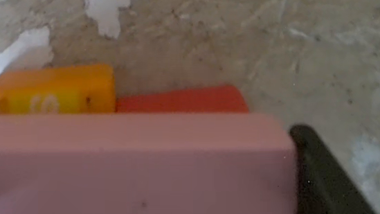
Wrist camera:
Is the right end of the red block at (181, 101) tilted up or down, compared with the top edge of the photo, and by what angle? 4° up
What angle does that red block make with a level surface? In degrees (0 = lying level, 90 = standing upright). 3°
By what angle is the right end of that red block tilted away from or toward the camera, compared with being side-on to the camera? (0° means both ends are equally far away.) 1° away from the camera
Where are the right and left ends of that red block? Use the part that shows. (247, 97) and (117, 105)
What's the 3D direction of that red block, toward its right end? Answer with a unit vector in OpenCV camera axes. [1.00, -0.08, 0.03]
